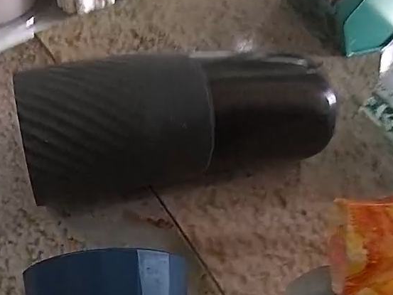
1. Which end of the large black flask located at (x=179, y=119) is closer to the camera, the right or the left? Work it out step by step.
Ends: right (x=338, y=107); left (x=22, y=147)
Axis, left to right (right, down, forward): [0.92, -0.15, 0.36]
Result: The left end
